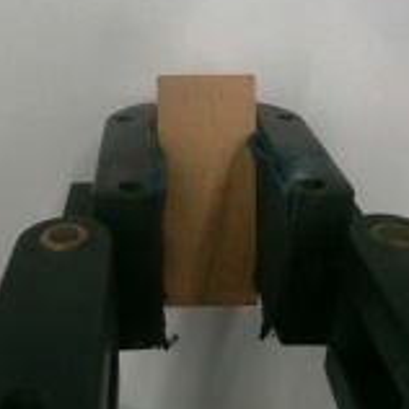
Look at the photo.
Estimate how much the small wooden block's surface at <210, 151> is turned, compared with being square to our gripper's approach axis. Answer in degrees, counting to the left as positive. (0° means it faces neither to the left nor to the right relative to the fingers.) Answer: 2
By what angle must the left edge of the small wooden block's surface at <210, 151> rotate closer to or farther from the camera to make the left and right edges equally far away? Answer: turn it 2 degrees farther from the camera
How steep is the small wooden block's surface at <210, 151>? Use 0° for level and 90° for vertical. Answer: 3 degrees
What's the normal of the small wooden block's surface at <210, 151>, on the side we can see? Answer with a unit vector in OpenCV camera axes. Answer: x=0.03, y=0.01, z=-1.00
